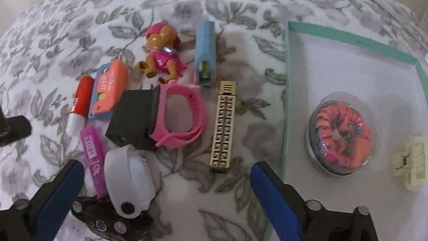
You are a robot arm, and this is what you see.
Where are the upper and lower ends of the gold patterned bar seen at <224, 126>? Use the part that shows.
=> <227, 80> and <218, 172>
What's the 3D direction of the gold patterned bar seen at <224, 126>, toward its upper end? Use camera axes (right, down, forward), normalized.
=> (0.10, -0.90, 0.42)
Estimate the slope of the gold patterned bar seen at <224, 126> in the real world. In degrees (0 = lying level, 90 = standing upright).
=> 0°.
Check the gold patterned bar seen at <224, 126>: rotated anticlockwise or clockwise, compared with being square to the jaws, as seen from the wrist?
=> Clockwise.
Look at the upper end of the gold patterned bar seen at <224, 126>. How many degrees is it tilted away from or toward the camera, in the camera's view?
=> Away from the camera by 25°.
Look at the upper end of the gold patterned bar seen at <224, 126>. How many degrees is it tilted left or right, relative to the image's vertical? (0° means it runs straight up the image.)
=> Right by 5°.
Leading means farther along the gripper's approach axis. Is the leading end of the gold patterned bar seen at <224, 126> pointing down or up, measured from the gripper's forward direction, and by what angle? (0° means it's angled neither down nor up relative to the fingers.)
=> Up by 47°.
